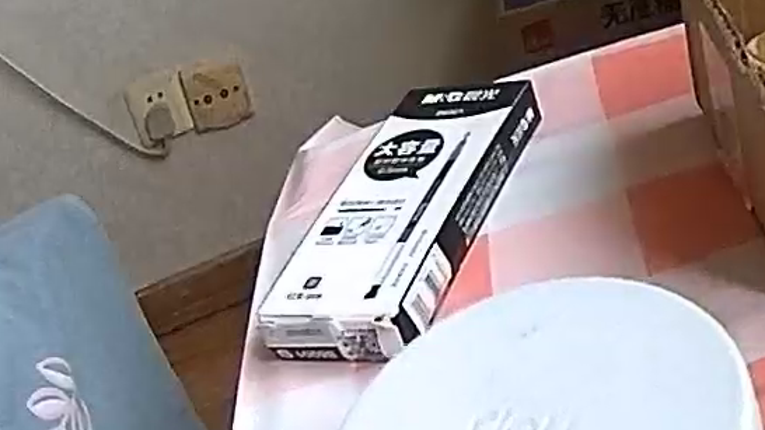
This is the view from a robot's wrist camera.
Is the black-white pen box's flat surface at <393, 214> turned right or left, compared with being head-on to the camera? left
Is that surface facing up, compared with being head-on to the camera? yes
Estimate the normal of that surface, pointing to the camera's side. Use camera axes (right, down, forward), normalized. x=-0.33, y=-0.80, z=-0.50
